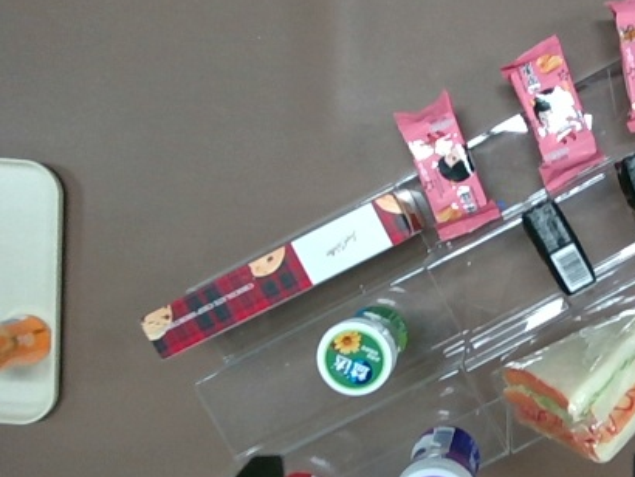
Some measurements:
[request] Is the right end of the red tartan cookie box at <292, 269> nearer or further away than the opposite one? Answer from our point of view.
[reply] nearer
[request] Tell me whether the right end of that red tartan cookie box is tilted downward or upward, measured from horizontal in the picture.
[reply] up
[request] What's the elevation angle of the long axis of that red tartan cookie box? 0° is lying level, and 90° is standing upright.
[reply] 0 degrees
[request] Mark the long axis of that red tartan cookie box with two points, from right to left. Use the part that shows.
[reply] <417, 207> and <149, 341>
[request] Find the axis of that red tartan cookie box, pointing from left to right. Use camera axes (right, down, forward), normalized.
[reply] [0.85, -0.45, -0.29]
